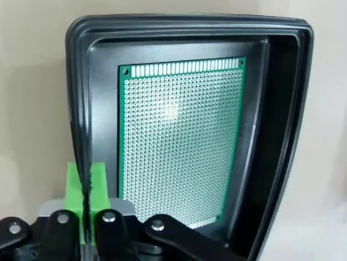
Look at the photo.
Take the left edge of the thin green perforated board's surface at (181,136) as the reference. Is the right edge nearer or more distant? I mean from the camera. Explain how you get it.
Normal (right, down, forward): (0.43, 0.40, -0.81)
Result: More distant

